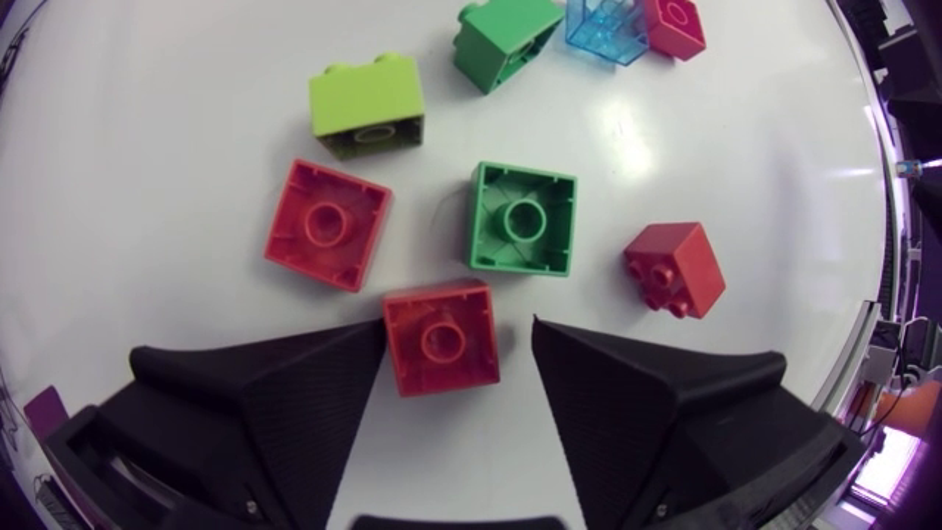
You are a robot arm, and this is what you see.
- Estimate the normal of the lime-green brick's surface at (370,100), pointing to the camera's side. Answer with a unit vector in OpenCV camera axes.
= x=0.18, y=0.07, z=-0.98
